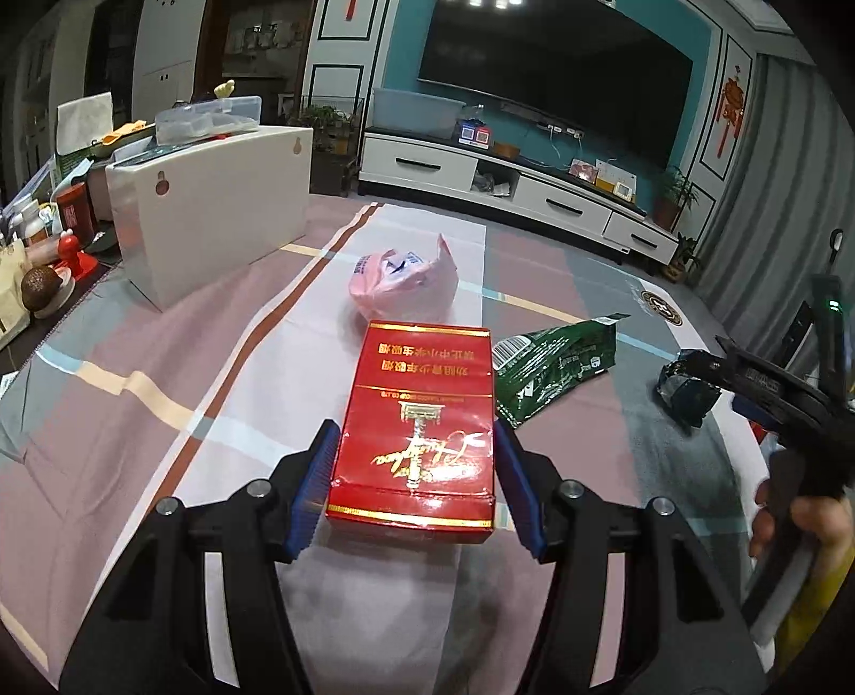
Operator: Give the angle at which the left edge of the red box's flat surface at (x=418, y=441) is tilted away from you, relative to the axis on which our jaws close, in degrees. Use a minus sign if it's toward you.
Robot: 2
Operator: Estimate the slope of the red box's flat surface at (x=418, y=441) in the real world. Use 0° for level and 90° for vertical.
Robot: 14 degrees
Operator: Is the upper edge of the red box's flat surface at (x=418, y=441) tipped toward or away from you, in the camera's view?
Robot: Away
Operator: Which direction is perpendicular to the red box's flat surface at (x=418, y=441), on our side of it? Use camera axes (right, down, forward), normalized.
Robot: (0.01, -0.63, -0.77)
